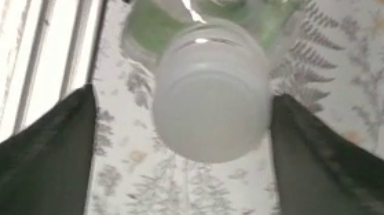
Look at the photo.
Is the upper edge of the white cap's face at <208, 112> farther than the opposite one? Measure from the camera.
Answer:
no
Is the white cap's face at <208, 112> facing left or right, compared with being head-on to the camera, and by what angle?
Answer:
right by 3 deg
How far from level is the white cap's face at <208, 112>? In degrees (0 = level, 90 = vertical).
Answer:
43 deg
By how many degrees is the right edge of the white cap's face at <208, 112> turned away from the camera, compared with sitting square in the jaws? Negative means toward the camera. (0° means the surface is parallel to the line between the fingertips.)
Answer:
1
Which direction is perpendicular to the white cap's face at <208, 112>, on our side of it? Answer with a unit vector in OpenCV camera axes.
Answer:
[0.01, 0.53, -0.85]
